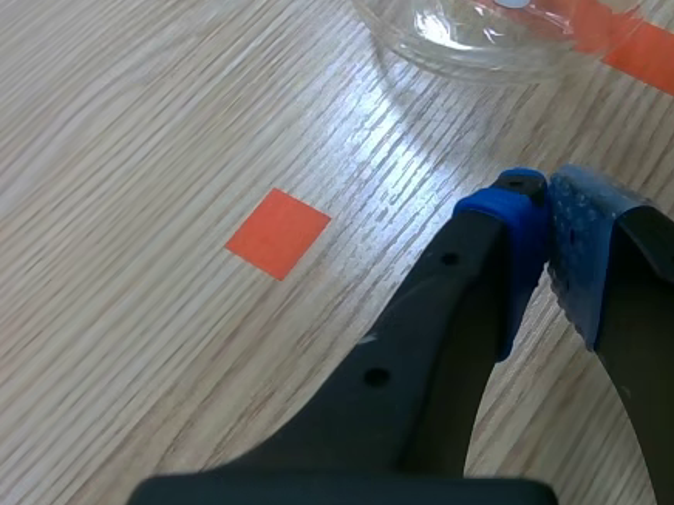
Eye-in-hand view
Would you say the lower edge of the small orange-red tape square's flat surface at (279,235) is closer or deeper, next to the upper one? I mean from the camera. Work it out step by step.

Normal (right, down, forward): (-0.31, -0.35, -0.88)
Result: Closer

